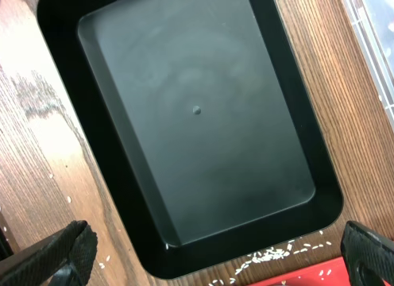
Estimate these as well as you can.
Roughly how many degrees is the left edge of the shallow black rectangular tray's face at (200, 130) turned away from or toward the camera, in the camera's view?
Away by 7°
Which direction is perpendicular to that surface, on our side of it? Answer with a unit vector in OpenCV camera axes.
[-0.13, 0.10, -0.99]
